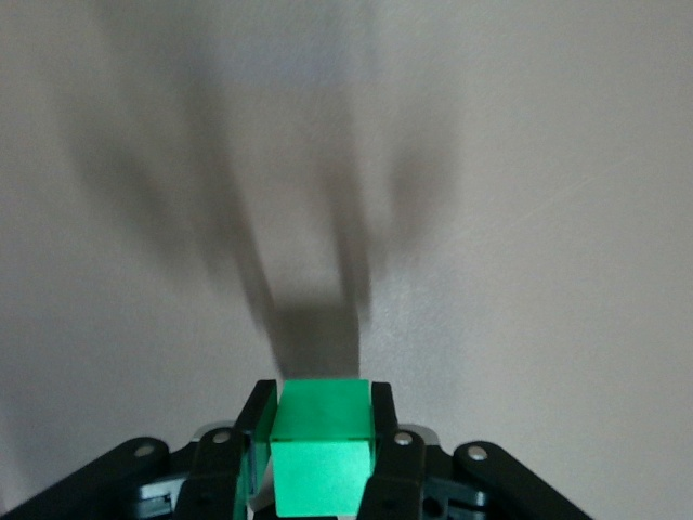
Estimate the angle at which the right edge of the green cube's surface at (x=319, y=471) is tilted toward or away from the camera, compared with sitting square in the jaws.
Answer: Toward the camera by 3 degrees.
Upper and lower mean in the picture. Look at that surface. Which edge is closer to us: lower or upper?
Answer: The upper edge.
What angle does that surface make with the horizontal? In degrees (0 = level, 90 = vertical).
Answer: 13 degrees.
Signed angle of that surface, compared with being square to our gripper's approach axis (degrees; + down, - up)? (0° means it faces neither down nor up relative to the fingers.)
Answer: 7
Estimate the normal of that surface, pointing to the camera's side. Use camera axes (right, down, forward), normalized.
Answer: [-0.05, 0.19, -0.98]
